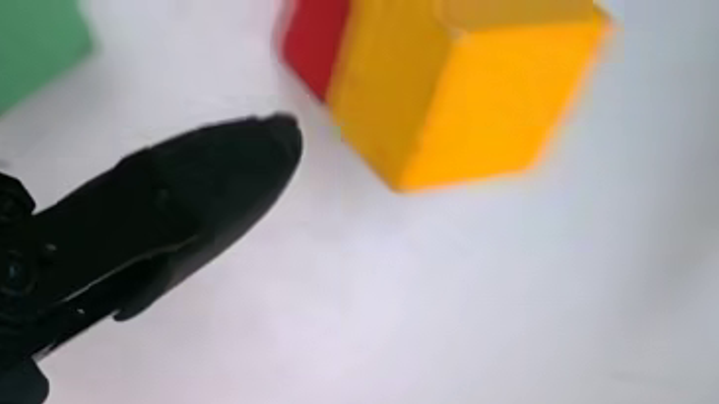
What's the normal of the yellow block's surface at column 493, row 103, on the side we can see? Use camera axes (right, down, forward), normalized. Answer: [0.44, 0.61, -0.66]
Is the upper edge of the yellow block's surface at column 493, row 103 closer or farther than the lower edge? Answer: Closer
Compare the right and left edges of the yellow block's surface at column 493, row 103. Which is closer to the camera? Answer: Left
